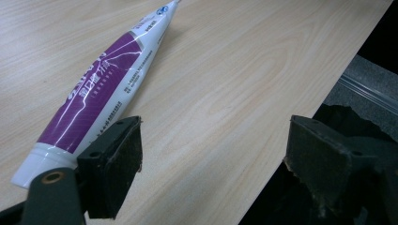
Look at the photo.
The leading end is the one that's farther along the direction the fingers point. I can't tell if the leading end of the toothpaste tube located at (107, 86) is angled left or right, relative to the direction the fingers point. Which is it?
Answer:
right
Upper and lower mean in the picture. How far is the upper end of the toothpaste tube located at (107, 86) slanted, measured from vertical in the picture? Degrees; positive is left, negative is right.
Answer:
-39
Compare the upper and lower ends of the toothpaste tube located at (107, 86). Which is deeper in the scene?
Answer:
upper
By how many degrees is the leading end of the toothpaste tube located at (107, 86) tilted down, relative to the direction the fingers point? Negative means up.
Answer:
-38
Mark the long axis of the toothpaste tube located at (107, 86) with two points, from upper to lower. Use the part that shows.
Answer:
(176, 0) and (25, 188)
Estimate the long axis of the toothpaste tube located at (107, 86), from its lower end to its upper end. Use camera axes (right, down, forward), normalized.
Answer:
x=0.33, y=-0.78, z=0.53
